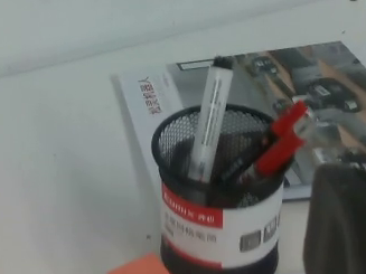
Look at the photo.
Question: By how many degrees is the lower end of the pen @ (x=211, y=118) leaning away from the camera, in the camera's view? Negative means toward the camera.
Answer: 2

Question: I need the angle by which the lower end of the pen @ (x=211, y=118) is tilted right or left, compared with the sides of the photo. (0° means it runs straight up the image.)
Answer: 13 degrees left

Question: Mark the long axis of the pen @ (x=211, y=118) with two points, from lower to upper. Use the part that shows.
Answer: (x=197, y=180) and (x=225, y=56)

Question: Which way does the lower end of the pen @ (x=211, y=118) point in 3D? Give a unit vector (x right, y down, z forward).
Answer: [-0.23, 0.97, 0.08]

